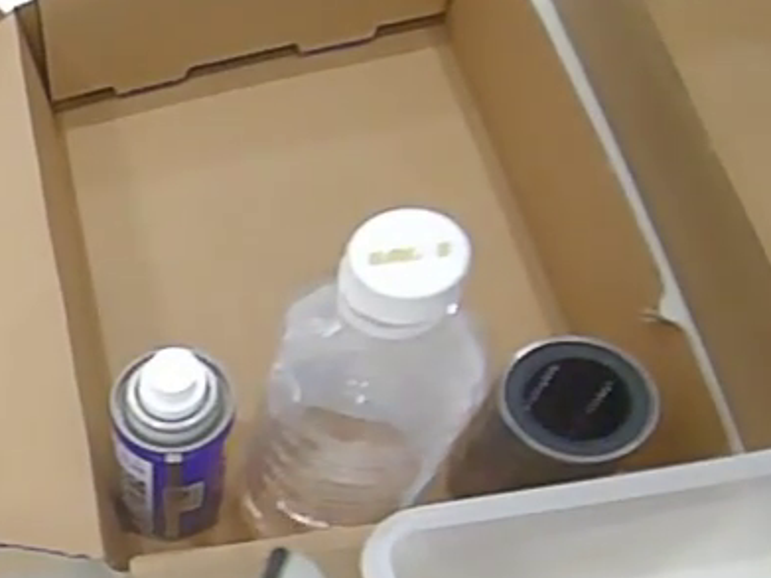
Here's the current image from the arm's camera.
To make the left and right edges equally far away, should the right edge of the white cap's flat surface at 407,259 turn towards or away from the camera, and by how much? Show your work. Normal (right, down, forward): [0.11, -0.47, -0.88]
Result: Turn it towards the camera by 8 deg
